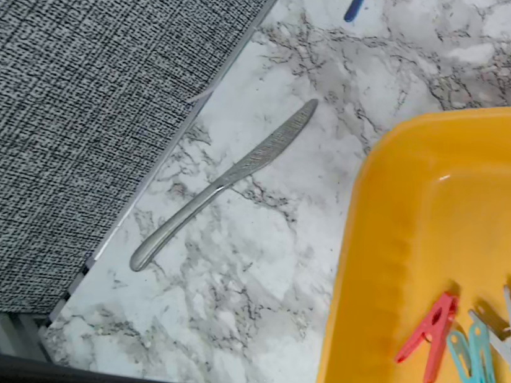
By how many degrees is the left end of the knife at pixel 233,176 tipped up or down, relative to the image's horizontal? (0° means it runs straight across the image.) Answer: 39° down
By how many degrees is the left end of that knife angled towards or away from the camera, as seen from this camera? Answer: 30° away from the camera
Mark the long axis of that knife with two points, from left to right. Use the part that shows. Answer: 124,263 and 321,104
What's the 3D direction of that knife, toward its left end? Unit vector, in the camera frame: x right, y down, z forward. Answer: [-0.67, 0.58, 0.46]
